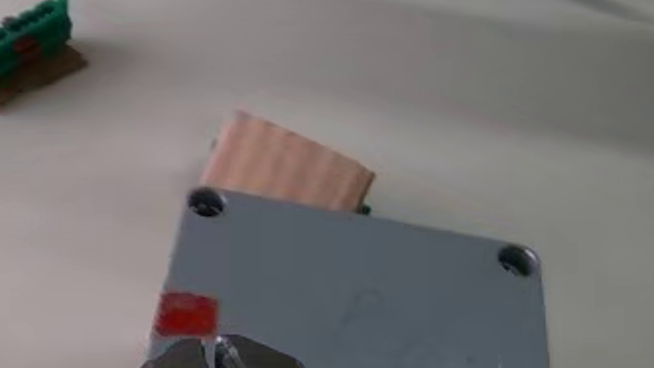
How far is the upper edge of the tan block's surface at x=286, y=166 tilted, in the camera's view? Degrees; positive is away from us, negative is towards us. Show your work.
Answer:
Normal (right, down, forward): [-0.13, -0.08, -0.99]
Result: 6
